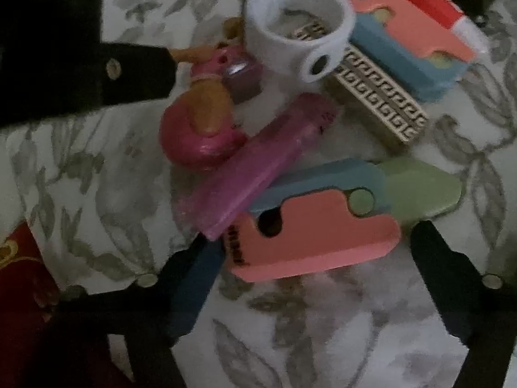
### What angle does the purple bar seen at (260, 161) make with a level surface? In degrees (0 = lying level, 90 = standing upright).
18°

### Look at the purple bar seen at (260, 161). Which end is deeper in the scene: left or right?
Right

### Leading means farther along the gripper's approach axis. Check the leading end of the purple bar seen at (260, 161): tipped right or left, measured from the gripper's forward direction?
Right

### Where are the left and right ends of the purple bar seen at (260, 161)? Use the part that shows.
(193, 225) and (328, 98)

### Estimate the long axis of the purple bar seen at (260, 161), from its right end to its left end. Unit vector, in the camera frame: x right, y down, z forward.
x=-0.69, y=0.69, z=-0.21

